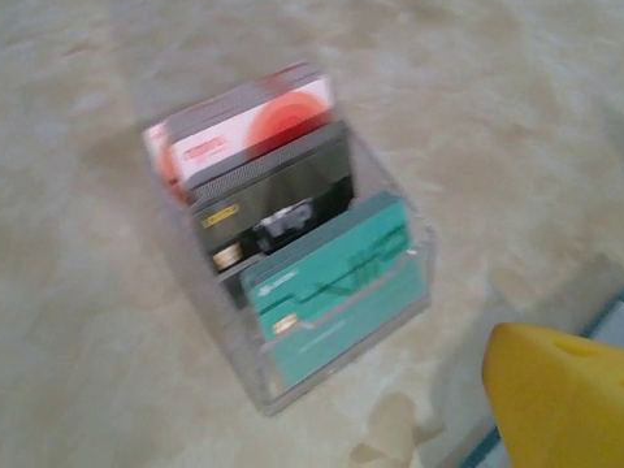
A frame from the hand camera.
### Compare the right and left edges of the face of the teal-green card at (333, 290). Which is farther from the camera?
right

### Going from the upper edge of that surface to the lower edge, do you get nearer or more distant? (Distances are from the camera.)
more distant

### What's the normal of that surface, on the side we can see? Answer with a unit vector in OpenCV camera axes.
x=0.56, y=0.24, z=-0.79

